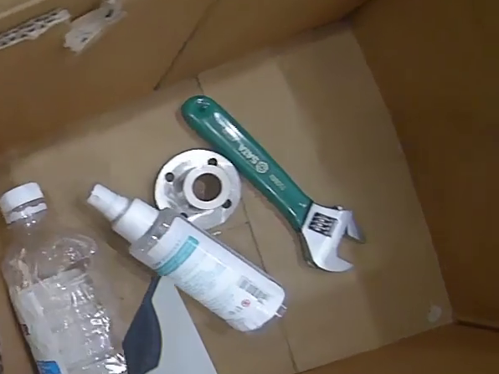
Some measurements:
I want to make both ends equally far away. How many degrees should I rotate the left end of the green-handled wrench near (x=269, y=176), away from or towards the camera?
Turn it away from the camera by 14 degrees
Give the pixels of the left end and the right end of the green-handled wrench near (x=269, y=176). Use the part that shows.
(x=188, y=99) and (x=355, y=265)
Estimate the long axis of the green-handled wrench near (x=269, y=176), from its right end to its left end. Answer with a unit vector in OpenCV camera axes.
[-0.64, -0.73, -0.22]
